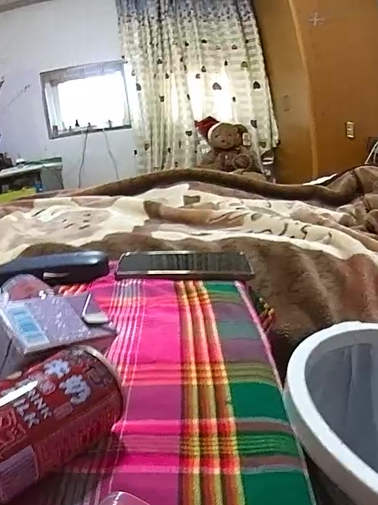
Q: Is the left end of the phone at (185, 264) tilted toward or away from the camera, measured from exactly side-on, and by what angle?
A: 3 degrees away.
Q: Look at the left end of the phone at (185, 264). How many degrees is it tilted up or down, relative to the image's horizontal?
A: 1 degree up.
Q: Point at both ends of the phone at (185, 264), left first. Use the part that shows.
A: (115, 265) and (254, 267)
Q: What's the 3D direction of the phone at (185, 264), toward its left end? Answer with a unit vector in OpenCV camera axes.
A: [-1.00, 0.01, 0.04]
